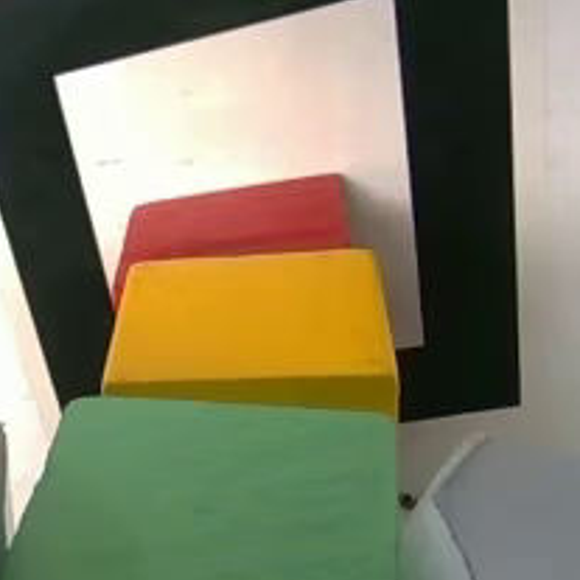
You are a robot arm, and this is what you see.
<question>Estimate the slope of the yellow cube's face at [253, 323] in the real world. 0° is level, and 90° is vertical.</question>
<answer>88°.</answer>
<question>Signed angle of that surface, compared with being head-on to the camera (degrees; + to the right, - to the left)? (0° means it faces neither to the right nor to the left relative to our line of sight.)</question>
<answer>-5</answer>
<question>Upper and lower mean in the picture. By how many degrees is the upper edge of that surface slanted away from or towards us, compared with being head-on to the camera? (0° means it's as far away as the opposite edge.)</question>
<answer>61° away.</answer>
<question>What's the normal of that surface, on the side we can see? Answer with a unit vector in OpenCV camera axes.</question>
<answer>(-0.03, -0.88, -0.47)</answer>
